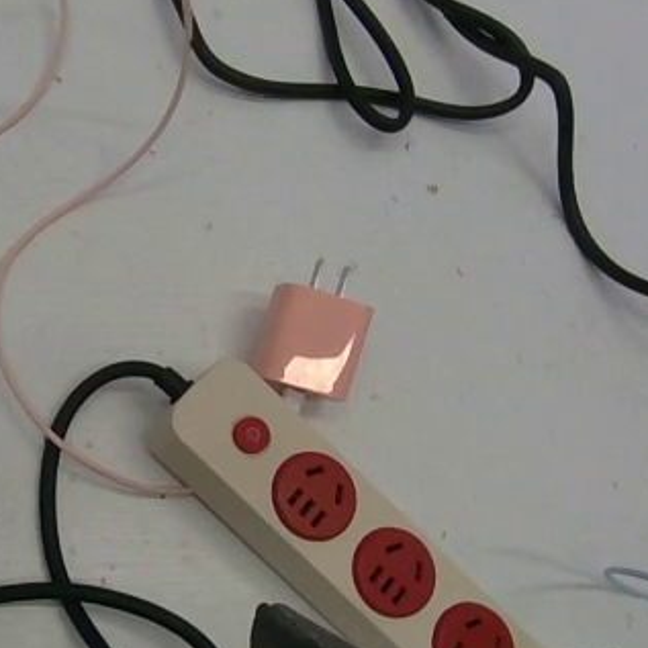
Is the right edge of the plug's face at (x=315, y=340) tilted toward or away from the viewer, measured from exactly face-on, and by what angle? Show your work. Normal (right, down, forward): x=0.46, y=-0.19, z=-0.87
Result: 27 deg away from the viewer
